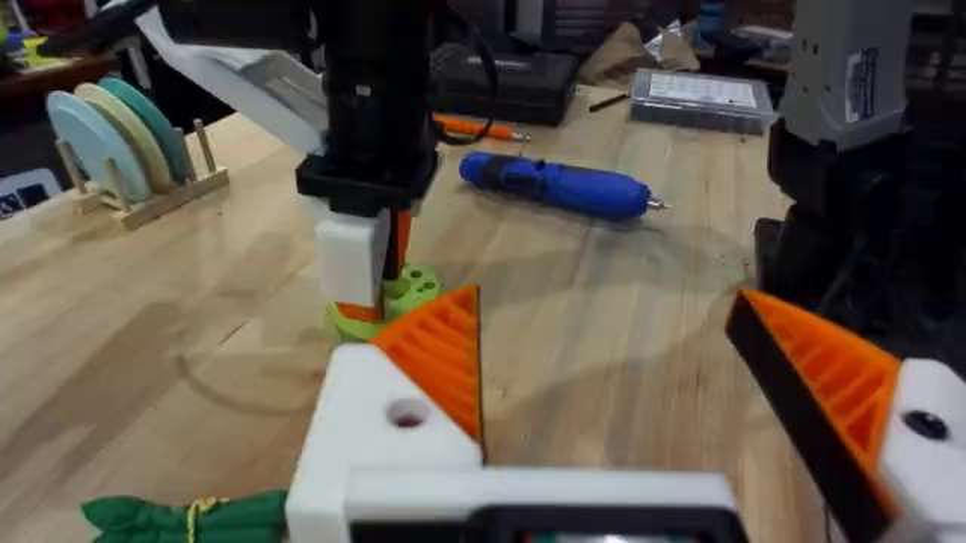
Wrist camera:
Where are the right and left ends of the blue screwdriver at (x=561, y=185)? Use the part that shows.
(x=667, y=208) and (x=460, y=164)
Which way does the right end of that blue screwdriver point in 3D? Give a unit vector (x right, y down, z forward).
[0.90, 0.26, -0.35]
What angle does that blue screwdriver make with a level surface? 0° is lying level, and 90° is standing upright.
2 degrees
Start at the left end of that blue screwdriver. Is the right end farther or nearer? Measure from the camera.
nearer
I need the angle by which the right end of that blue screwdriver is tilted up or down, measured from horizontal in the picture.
down by 12 degrees
